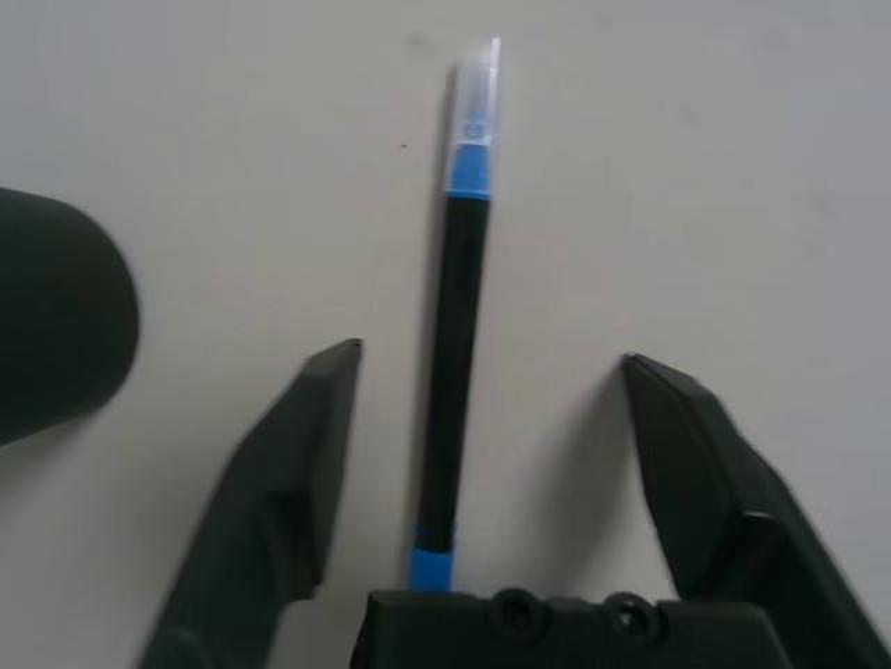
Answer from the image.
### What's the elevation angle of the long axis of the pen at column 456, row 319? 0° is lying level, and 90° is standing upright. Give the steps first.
Ends: upper column 483, row 37; lower column 429, row 591
Axis, lower to upper (right, down, forward): x=0.09, y=-0.99, z=-0.13
Up: x=-0.20, y=0.11, z=-0.97
Result: 0 deg.

